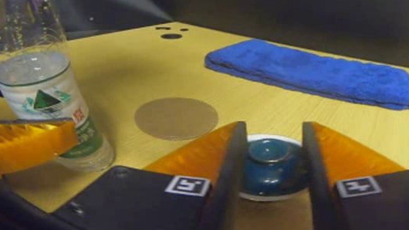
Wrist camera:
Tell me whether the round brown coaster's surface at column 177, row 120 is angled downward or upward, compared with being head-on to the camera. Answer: up
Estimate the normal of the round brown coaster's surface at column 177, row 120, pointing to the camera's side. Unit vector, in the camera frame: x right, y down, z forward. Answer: (-0.06, -0.80, -0.60)
